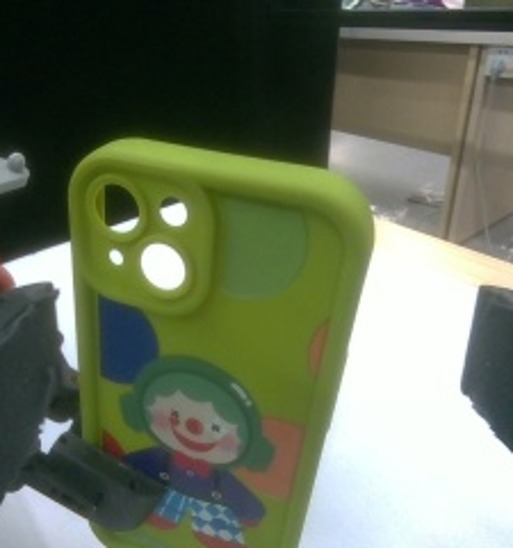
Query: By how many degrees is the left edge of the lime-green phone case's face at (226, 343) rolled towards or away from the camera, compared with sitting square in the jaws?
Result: 20 deg away
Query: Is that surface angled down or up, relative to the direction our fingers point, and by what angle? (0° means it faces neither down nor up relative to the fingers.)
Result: 9 deg down
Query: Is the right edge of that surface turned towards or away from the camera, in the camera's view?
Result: towards
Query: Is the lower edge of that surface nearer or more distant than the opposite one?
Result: more distant
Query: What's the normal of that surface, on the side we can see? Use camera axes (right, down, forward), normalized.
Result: [-0.27, 0.42, -0.87]
